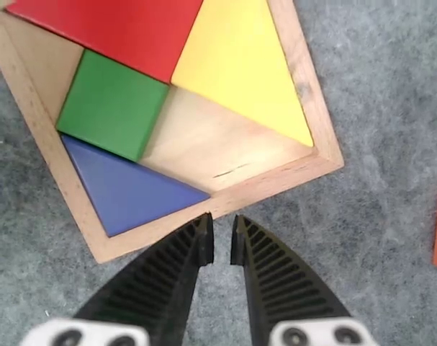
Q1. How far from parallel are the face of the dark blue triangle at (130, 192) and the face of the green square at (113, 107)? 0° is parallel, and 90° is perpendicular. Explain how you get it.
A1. Normal (right, down, forward): x=0.06, y=0.15, z=-0.99
Other normal: x=0.01, y=0.15, z=-0.99
Result: 3 degrees

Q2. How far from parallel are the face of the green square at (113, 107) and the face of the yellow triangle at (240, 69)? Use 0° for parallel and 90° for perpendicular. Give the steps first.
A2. Normal (right, down, forward): x=0.01, y=0.15, z=-0.99
Other normal: x=0.06, y=0.16, z=-0.99
Result: 3 degrees

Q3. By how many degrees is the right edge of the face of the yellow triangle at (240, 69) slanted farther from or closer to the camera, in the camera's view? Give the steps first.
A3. Normal (right, down, forward): x=0.06, y=0.16, z=-0.99
Result: 7 degrees farther

